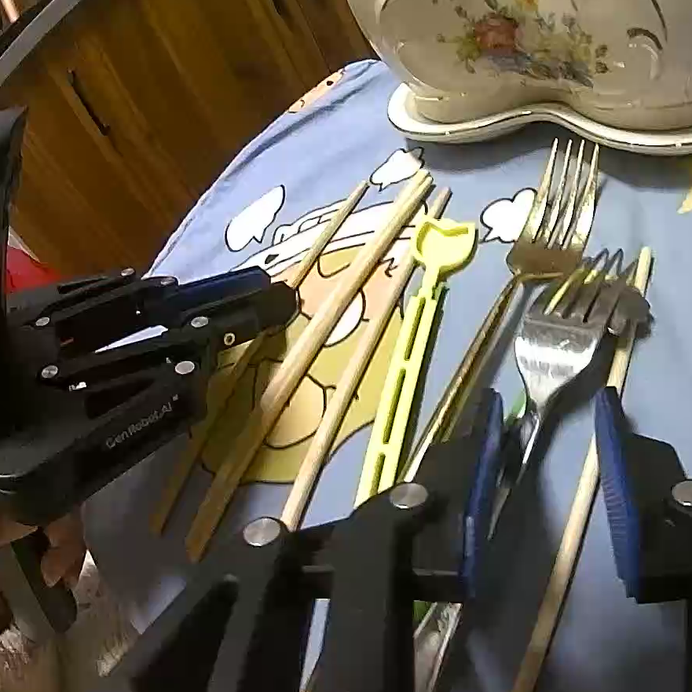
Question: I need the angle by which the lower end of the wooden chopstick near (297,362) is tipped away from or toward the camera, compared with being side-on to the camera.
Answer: 8 degrees toward

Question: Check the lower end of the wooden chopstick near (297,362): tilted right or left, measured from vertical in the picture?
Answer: left

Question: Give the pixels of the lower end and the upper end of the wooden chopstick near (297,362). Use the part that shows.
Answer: (187,558) and (432,177)

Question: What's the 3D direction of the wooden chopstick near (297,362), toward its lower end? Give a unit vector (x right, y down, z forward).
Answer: [-0.55, 0.81, -0.19]

